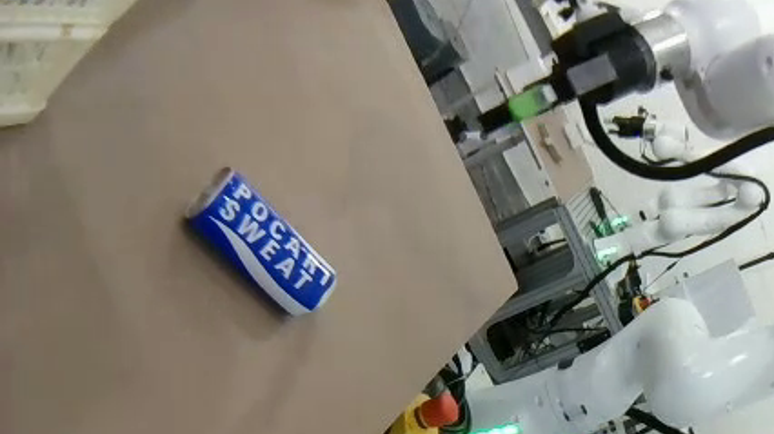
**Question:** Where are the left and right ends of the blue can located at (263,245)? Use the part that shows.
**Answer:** (205,187) and (322,302)

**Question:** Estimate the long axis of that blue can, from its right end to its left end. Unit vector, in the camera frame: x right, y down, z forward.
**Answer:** x=-0.57, y=-0.68, z=-0.45

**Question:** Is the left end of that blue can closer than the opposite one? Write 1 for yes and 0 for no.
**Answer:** 1

